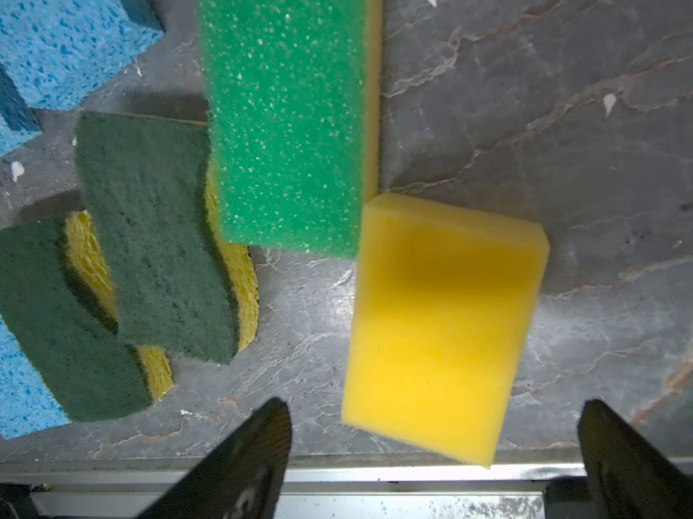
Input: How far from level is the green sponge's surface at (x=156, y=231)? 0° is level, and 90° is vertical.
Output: 0 deg
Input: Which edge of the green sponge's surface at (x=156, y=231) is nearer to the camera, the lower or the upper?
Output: upper
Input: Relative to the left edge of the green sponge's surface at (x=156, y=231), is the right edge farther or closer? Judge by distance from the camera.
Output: closer
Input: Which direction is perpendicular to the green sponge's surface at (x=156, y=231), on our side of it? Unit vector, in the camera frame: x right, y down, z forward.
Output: (-0.42, 0.33, -0.84)
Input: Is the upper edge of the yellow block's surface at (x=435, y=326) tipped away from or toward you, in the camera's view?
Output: toward
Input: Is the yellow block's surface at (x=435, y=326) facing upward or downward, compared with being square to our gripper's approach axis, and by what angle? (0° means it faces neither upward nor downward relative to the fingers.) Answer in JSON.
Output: {"direction": "up", "degrees": 12}
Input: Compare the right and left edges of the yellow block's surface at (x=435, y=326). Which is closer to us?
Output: right
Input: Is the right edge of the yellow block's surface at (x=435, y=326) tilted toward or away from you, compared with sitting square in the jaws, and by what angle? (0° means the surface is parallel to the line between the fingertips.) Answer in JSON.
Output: {"direction": "toward", "degrees": 12}
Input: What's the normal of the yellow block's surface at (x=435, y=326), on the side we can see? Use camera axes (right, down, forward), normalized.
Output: (-0.43, 0.34, -0.84)
